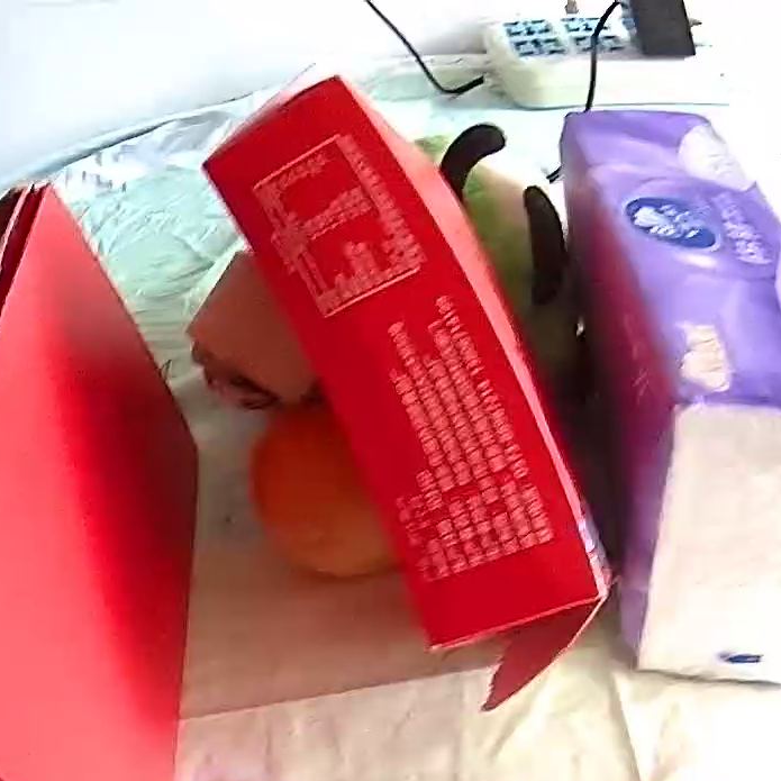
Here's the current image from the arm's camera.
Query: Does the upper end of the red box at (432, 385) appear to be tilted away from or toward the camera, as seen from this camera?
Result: Away
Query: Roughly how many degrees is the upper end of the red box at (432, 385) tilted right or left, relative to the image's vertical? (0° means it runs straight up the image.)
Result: 24° left
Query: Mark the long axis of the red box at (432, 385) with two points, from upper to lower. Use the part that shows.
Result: (278, 101) and (539, 692)
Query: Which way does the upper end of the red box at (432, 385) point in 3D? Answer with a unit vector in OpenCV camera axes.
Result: (-0.38, -0.91, 0.16)
